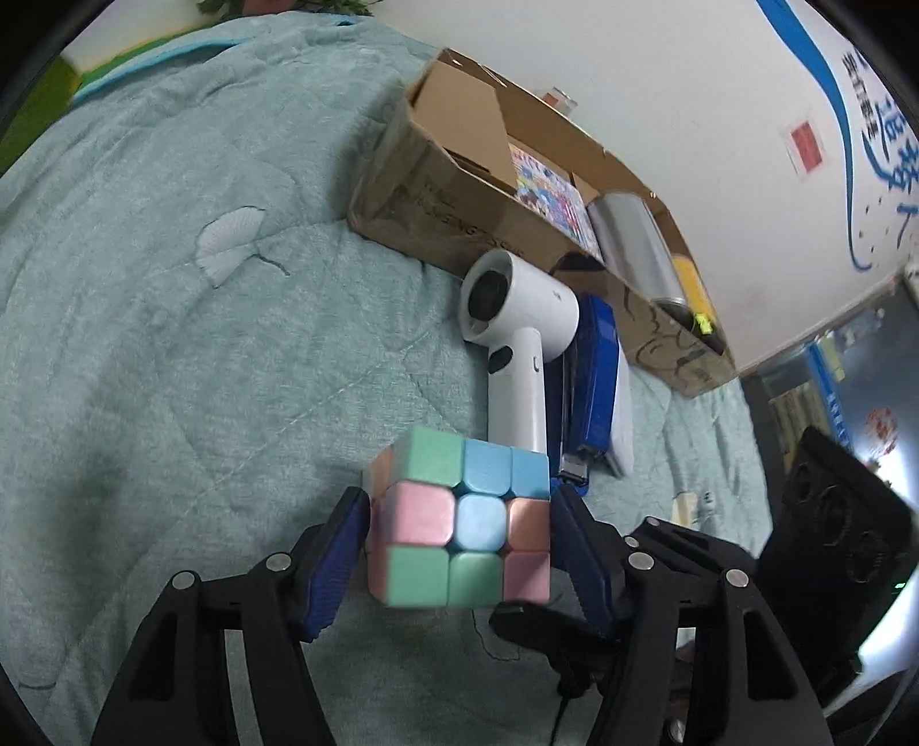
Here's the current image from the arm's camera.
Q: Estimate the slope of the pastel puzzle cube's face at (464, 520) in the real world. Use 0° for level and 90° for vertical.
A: 12°
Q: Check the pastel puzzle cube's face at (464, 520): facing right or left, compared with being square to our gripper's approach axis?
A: Right
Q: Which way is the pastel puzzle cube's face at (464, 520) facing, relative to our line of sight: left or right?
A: Right
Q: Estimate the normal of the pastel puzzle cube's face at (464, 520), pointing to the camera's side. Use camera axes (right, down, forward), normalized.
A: [0.39, -0.41, -0.82]
